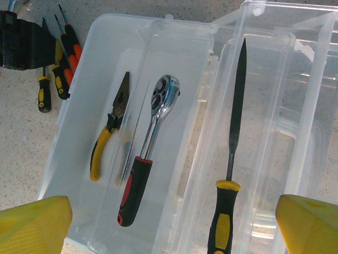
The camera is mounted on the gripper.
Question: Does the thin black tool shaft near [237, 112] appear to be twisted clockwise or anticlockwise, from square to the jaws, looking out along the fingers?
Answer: Clockwise

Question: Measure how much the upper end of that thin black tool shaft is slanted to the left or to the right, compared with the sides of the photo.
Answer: Right by 7°

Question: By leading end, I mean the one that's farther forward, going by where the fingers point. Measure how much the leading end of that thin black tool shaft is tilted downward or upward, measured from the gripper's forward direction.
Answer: Up by 53°

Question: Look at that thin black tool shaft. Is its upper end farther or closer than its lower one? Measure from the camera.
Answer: Farther

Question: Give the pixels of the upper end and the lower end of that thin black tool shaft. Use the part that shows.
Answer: [245, 38] and [228, 180]

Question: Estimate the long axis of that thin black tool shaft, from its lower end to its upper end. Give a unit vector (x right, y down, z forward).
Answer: x=0.17, y=-0.97, z=0.18

